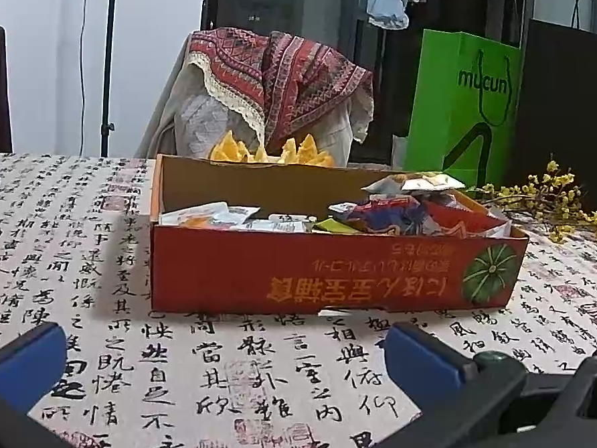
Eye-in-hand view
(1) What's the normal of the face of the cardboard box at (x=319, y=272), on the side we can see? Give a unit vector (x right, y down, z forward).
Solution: [0.23, 0.40, -0.89]
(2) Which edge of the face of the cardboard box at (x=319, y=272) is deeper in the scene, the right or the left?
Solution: the right edge
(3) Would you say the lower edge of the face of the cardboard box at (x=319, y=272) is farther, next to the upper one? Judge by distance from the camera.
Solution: yep
